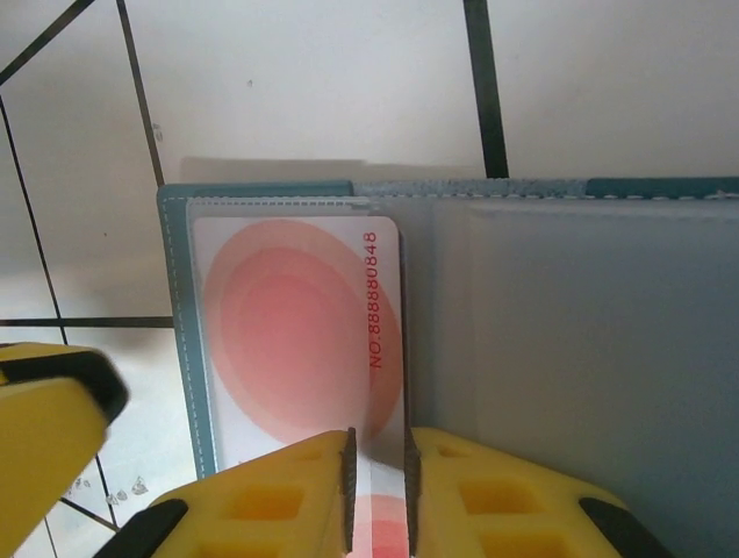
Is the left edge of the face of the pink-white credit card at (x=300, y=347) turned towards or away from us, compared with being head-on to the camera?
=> Away
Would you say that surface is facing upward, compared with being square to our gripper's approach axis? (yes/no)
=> Yes
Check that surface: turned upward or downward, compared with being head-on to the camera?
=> Down
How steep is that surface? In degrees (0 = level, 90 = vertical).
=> 4 degrees
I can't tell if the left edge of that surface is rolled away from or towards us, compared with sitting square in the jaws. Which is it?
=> Away
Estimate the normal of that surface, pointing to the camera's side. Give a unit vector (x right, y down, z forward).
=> [-0.51, 0.20, -0.84]
